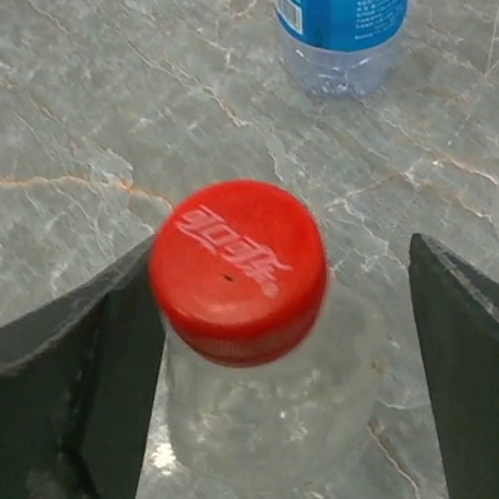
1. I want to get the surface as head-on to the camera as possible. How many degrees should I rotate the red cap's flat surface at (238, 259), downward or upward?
turn it down by 29 degrees
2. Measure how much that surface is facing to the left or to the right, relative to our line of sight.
left by 8 degrees
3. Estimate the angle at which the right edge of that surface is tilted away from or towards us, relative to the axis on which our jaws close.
towards by 2 degrees
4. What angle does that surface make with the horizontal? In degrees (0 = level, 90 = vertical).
6 degrees
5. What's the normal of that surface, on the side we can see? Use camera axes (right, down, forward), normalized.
x=-0.10, y=-0.50, z=-0.86
